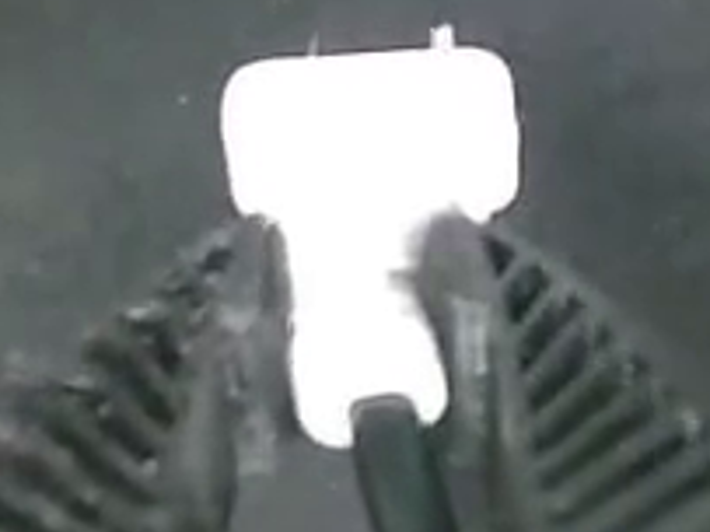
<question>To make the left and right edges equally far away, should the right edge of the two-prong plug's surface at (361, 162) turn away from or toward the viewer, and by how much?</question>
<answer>turn it 5° away from the viewer</answer>
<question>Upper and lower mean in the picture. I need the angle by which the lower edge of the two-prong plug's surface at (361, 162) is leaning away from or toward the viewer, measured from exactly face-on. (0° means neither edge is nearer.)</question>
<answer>7° toward</answer>
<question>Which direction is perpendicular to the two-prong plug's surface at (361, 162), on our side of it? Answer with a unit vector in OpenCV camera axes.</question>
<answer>x=-0.09, y=-0.05, z=-0.99</answer>
